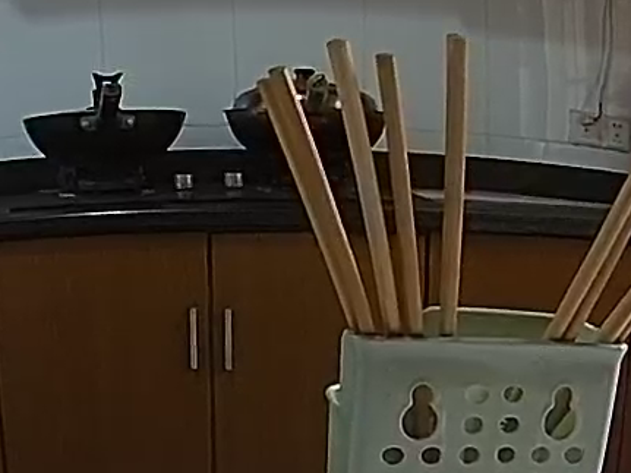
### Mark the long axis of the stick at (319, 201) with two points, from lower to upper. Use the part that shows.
(364, 334) and (269, 71)

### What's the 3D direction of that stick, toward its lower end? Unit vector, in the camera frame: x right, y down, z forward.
(0.30, 0.87, 0.40)

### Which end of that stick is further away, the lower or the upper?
lower

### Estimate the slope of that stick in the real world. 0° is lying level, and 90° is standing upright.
62 degrees

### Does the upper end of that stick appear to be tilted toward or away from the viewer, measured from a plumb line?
toward

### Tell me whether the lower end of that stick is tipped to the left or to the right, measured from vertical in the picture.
right

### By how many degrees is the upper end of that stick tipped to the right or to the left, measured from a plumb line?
19 degrees left

